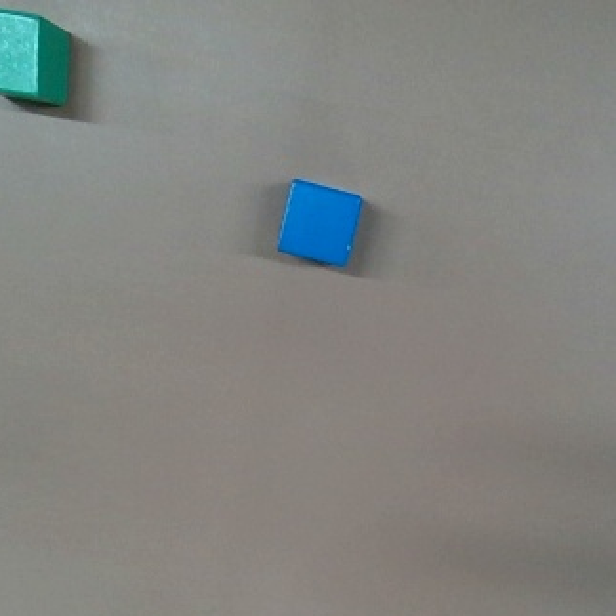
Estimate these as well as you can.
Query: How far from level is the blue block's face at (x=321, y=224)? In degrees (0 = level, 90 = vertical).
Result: 1°
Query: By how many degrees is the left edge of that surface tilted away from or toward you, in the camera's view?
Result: away by 4°
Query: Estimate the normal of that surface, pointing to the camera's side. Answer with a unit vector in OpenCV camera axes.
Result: x=-0.08, y=0.11, z=-0.99
